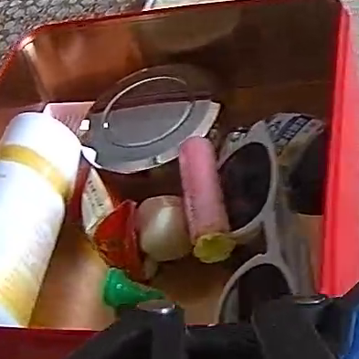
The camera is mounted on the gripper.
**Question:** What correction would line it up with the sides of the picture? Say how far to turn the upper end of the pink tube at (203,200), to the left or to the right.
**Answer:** Turn it right by 10°

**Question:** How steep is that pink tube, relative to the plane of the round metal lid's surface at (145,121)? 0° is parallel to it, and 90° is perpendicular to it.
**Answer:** 0°

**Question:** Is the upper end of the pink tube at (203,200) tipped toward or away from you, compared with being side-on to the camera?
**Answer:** Away

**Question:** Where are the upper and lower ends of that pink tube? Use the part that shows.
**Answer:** (193,137) and (216,262)

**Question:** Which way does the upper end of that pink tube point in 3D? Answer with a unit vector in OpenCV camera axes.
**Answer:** (-0.09, -0.69, 0.72)

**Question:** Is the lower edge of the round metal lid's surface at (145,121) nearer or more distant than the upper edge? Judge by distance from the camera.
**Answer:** Nearer

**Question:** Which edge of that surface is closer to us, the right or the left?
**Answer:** Right

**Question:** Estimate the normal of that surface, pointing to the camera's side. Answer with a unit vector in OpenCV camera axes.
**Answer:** (-0.33, -0.67, -0.67)

